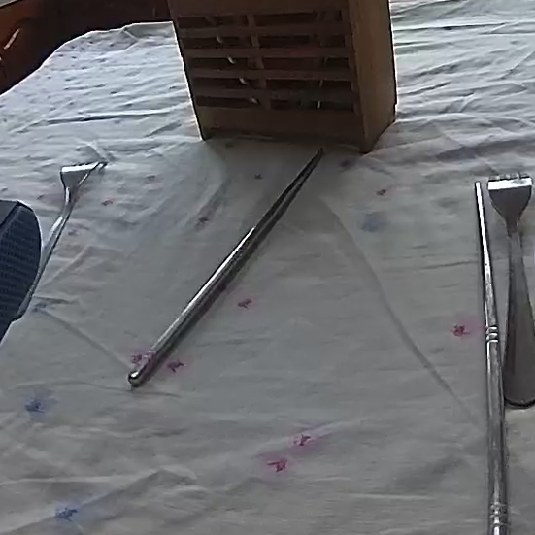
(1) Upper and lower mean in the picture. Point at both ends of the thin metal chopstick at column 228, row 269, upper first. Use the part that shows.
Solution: column 323, row 149 and column 130, row 384
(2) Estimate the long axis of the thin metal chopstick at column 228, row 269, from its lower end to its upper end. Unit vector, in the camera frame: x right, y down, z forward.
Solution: x=0.42, y=-0.59, z=0.69
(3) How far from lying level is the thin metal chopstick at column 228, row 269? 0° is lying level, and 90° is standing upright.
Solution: 0 deg
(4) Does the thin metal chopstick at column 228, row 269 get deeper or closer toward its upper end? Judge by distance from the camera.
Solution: deeper
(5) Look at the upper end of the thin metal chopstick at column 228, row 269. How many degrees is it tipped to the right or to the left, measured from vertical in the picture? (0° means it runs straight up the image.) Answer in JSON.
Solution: {"direction": "right", "degrees": 40}
